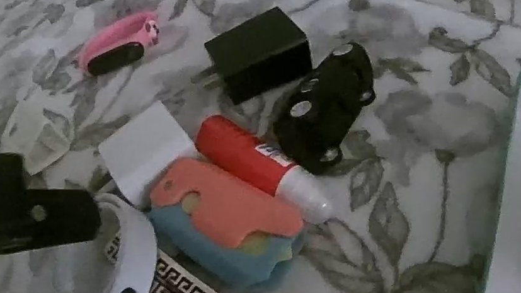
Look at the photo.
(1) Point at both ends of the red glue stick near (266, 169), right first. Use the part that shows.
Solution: (335, 209) and (198, 128)
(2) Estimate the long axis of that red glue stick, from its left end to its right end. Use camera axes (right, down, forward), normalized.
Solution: (0.80, 0.46, -0.39)
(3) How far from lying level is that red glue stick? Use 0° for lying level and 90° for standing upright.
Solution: 7 degrees
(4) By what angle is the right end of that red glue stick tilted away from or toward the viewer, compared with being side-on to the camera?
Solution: toward the viewer by 22 degrees
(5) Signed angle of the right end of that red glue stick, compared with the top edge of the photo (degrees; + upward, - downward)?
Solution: -31
